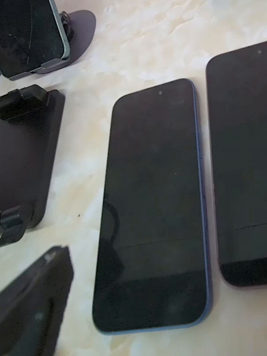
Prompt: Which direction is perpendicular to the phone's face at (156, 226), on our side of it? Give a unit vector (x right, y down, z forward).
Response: (-0.51, -0.31, -0.81)

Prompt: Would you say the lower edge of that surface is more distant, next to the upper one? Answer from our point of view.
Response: no

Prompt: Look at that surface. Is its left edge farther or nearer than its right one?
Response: farther

